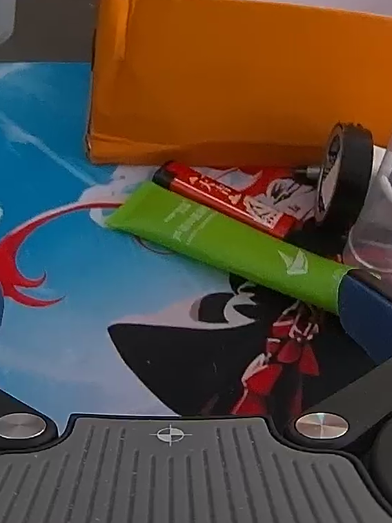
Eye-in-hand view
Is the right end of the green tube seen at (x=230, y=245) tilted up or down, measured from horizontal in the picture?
Down
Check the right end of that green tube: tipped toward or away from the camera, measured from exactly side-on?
Toward the camera
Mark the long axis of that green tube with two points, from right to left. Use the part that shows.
(x=343, y=293) and (x=117, y=195)
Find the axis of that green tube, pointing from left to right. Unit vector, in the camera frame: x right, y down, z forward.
[0.86, 0.40, -0.33]
